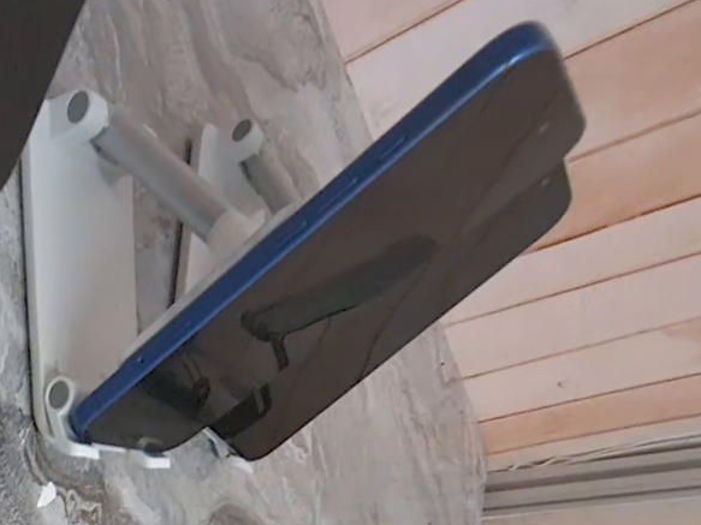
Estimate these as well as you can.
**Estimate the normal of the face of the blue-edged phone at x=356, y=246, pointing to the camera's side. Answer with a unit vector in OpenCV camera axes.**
x=0.48, y=0.78, z=-0.40

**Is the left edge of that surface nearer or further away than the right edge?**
Nearer

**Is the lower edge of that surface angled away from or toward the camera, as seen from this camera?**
Away

